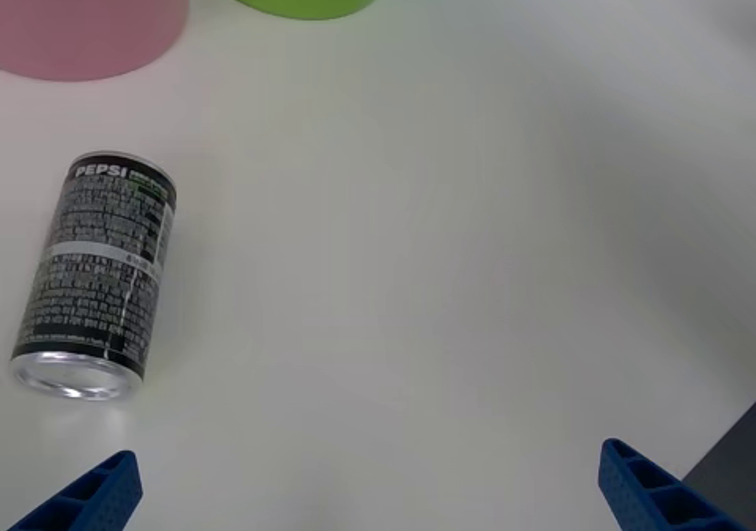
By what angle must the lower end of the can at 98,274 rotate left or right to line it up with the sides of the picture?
turn it right by 13°

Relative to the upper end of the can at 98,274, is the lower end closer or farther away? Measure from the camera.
closer

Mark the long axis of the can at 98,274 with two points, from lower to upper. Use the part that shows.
71,397 and 125,153

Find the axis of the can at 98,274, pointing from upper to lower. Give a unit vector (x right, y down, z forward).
(0.01, 0.87, -0.48)

